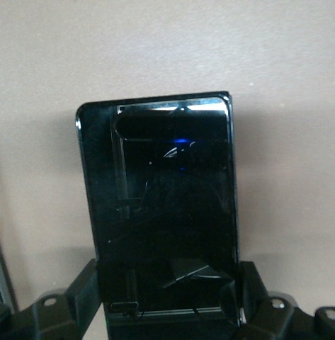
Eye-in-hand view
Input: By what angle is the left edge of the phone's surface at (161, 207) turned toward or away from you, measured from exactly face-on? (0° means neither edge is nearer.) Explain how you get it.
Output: Normal (right, down, forward): (-0.11, 0.21, -0.97)
Result: 8° away
